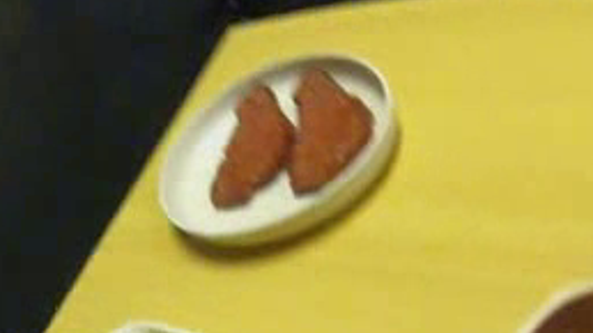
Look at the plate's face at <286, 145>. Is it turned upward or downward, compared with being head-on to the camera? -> upward
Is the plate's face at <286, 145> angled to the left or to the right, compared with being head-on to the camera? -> to the left
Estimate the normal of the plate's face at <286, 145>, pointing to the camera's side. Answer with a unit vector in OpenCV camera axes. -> (-0.48, -0.68, -0.55)
